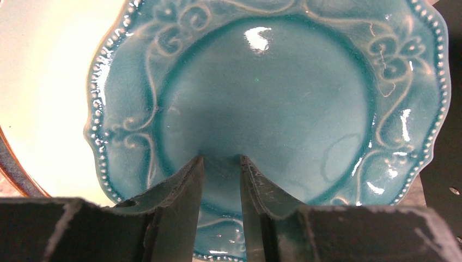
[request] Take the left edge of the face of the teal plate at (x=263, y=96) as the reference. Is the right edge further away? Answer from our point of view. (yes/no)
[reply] yes
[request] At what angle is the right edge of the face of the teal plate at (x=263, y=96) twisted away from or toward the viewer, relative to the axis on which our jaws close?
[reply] away by 5°
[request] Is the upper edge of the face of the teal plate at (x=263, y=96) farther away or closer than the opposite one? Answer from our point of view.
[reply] closer
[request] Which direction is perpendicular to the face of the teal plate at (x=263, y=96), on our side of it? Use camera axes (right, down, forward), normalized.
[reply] (0.08, 0.37, -0.93)
